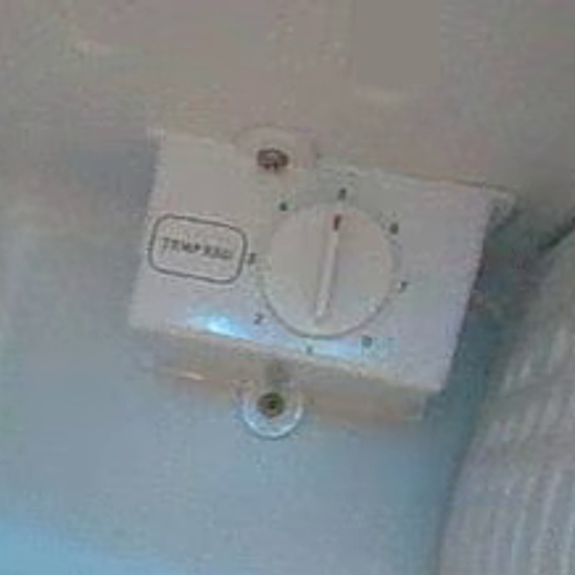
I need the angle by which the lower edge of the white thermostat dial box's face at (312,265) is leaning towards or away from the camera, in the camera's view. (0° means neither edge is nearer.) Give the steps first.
Normal (right, down, forward): x=-0.04, y=-0.07, z=-1.00
Result: Towards by 5°.
